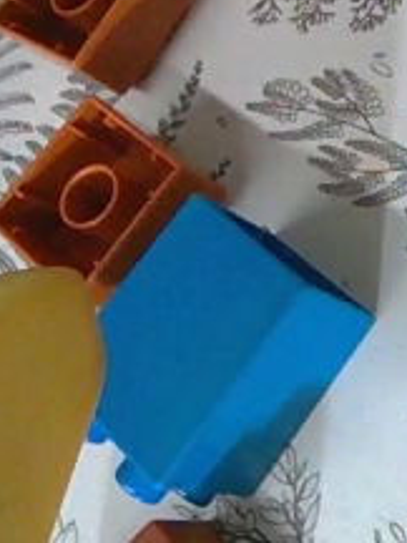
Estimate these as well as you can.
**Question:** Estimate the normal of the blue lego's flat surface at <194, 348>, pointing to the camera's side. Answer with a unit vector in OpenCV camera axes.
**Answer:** x=-0.50, y=-0.24, z=-0.83

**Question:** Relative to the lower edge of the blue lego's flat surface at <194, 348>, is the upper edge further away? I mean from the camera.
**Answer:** yes

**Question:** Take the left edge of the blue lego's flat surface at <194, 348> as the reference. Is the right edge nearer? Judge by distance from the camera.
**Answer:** yes

